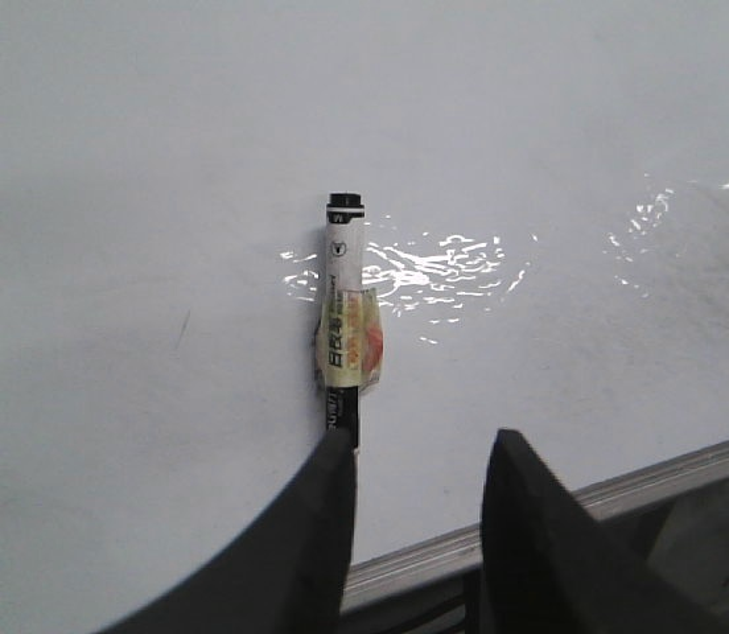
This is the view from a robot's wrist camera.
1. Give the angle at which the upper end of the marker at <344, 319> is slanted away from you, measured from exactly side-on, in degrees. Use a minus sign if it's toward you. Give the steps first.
Ends: upper <346, 194>; lower <341, 447>
Axis, lower to upper (right, down, forward): (0.02, -0.99, -0.17)
Result: -10
